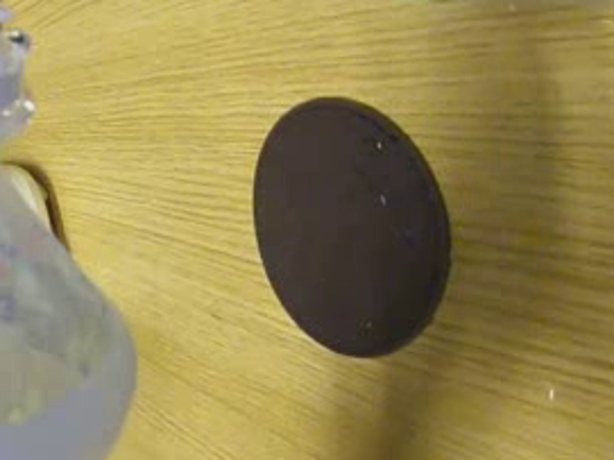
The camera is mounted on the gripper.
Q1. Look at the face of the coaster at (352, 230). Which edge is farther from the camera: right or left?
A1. left

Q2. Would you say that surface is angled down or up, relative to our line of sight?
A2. down

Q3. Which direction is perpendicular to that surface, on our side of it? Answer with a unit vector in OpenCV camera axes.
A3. (-0.67, 0.20, -0.71)

